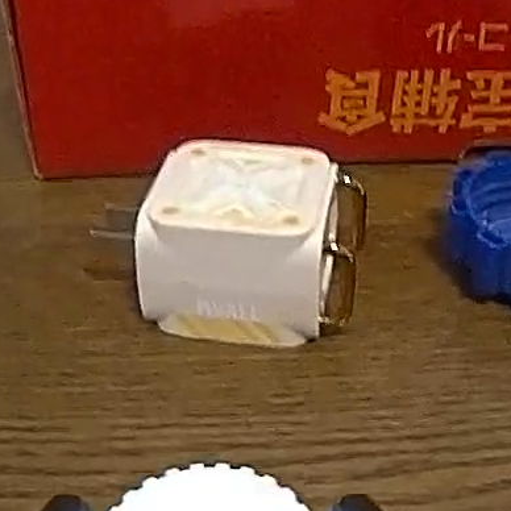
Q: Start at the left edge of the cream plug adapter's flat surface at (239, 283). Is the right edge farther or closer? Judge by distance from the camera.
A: closer
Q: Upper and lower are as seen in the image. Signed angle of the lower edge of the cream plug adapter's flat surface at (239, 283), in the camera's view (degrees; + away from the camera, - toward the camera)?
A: 36
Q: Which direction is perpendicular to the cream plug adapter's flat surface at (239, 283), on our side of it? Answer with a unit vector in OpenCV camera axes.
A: x=-0.16, y=0.55, z=-0.82
